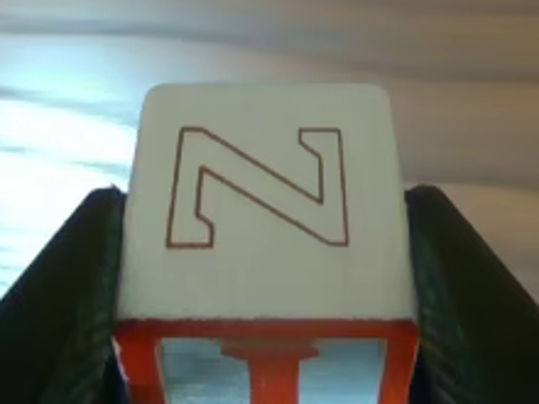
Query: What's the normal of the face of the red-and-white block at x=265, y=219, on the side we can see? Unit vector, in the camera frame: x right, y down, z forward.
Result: x=-0.02, y=-0.50, z=-0.87
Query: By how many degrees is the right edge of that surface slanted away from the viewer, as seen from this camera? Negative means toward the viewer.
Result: -2
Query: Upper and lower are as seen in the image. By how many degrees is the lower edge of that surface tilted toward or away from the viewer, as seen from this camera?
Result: 29° toward the viewer.
